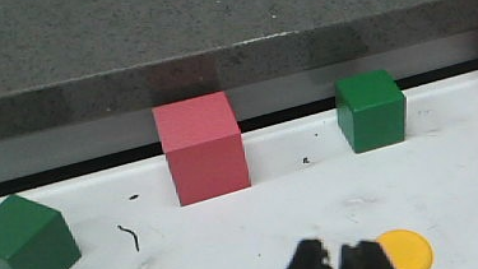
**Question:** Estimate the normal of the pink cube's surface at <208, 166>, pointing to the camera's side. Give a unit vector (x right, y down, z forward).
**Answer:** x=0.23, y=0.60, z=-0.76

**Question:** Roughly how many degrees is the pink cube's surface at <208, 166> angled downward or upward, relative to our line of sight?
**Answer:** 41° down

